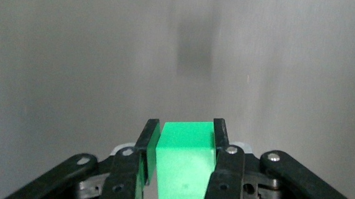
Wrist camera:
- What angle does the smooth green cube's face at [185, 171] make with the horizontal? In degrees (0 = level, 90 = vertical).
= 6°
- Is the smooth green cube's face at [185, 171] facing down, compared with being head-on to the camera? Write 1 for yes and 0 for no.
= 1
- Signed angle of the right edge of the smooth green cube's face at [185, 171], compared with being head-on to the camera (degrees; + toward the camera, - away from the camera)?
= 5
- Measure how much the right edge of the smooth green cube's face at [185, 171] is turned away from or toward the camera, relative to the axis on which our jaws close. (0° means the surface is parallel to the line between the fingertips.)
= Toward the camera by 1°
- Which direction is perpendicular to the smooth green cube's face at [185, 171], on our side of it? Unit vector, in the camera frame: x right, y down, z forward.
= [-0.11, 0.27, -0.96]
